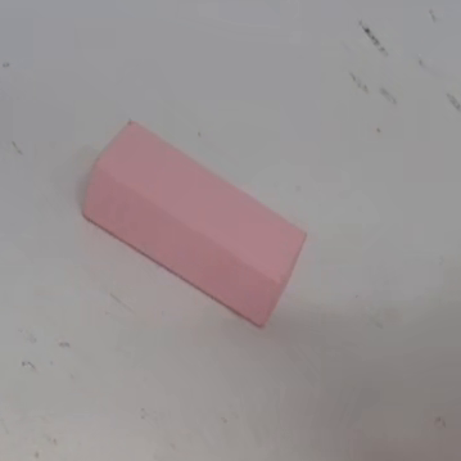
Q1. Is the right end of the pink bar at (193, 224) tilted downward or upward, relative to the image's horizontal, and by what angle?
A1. 34° down

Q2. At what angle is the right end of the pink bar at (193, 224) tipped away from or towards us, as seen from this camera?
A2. 11° towards

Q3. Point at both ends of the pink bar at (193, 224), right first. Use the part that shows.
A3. (285, 286) and (96, 158)

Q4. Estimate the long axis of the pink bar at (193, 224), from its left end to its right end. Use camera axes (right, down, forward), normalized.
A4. [0.87, 0.47, -0.16]

